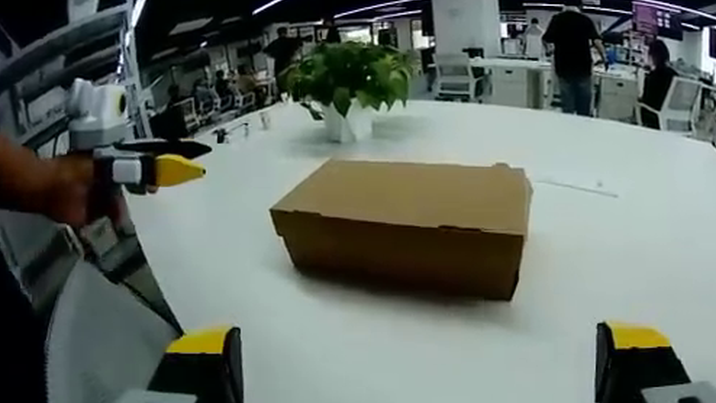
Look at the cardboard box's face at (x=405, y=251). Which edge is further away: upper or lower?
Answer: lower
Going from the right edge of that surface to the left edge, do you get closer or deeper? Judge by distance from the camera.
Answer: deeper
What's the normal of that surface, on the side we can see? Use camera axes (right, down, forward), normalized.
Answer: (-0.44, 0.50, -0.75)
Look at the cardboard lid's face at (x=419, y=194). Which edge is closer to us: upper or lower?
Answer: lower
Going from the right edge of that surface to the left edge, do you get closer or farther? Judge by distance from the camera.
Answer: farther
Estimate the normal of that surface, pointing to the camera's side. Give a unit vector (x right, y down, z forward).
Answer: (-0.18, -0.87, -0.47)
